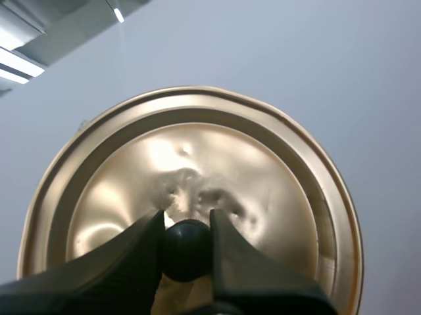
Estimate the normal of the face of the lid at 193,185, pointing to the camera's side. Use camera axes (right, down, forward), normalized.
[-0.05, -0.14, -0.99]
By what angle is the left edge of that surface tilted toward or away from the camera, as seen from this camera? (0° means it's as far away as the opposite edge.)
7 degrees away
